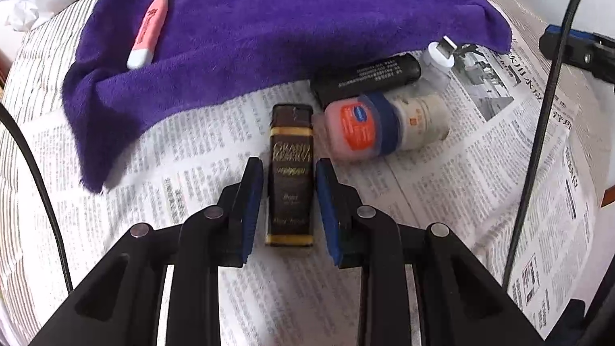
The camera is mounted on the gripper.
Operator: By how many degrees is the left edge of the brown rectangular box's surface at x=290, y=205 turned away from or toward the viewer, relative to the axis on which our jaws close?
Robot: 1 deg away from the viewer
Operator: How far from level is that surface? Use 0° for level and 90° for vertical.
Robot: 7 deg
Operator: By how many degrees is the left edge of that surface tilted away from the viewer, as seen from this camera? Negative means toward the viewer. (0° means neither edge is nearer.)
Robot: 0
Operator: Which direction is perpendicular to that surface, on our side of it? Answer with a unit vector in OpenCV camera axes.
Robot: [0.07, -0.13, -0.99]
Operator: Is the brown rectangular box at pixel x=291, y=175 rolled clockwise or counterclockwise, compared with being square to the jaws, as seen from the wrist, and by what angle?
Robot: 3 deg clockwise
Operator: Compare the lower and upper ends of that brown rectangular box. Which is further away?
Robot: the upper end
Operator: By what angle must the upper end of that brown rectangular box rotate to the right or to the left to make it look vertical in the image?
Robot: turn it 2 deg to the left
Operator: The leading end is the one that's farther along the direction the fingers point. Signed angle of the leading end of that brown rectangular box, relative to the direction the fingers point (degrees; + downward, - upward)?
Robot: -48
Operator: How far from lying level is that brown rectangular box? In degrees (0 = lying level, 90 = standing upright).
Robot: 4 deg
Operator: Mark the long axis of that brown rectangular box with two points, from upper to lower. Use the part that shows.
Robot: x=294, y=103 and x=288, y=246
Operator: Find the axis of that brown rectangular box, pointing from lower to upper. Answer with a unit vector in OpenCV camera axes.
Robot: [0.02, -0.98, 0.19]
